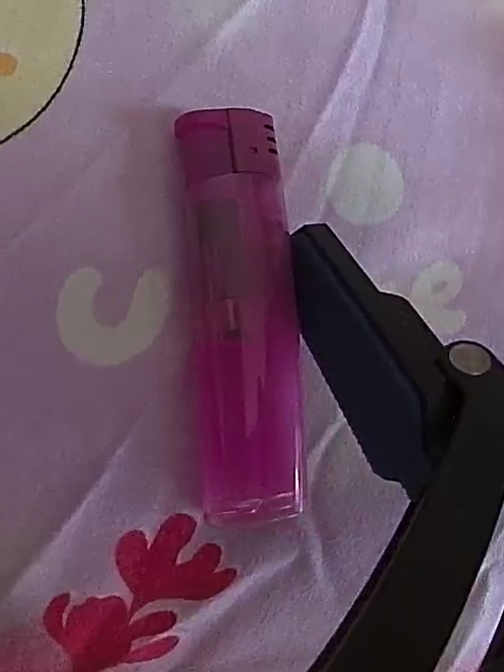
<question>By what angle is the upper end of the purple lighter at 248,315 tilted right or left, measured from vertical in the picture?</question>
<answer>left by 4 degrees</answer>
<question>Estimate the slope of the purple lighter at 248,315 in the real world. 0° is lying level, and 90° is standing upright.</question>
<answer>1 degree</answer>
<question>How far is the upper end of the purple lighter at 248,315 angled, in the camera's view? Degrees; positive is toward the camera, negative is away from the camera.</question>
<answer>-2</answer>
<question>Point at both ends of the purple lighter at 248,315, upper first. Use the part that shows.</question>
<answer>227,106 and 254,522</answer>
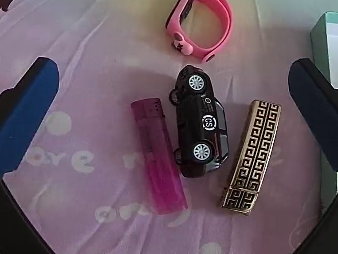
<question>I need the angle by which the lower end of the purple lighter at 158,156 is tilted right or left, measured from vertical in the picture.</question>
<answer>right by 11 degrees</answer>
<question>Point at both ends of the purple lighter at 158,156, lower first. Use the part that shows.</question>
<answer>170,213 and 147,98</answer>
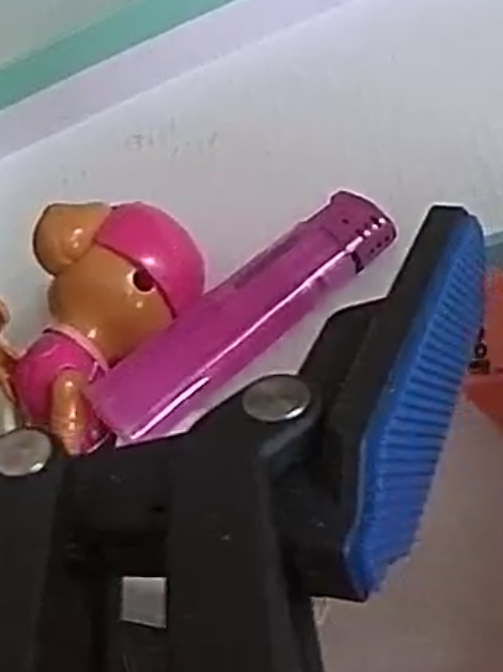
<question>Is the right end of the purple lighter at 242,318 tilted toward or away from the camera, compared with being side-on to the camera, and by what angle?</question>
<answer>away from the camera by 16 degrees</answer>
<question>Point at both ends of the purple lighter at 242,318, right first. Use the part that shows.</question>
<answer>377,204 and 109,430</answer>
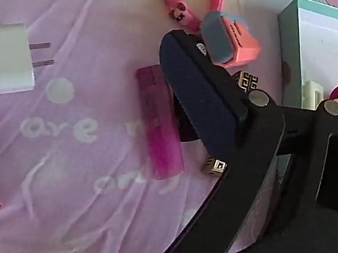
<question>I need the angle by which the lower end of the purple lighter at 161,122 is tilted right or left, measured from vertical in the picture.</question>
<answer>right by 10 degrees</answer>
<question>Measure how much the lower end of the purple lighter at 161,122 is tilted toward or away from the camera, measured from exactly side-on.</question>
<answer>0 degrees</answer>
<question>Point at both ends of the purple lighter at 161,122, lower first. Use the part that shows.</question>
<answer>169,178 and 149,65</answer>
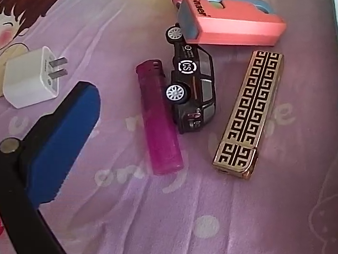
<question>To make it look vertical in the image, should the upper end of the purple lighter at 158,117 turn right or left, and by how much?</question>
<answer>turn it right by 10 degrees</answer>
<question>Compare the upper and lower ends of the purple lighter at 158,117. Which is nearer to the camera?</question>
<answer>the lower end</answer>
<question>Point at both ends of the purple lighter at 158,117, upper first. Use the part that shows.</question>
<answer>149,59 and 170,174</answer>
